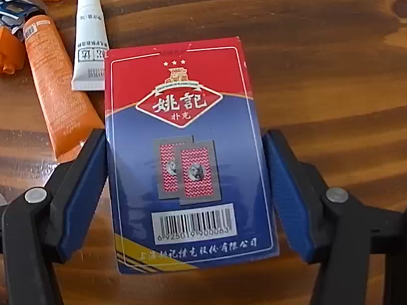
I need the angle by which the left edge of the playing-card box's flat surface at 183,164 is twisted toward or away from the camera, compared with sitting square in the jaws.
Away by 3°
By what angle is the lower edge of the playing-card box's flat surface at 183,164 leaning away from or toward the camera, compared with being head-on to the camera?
Toward by 6°
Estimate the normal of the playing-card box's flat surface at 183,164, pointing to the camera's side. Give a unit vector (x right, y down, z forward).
[0.01, -0.14, -0.99]
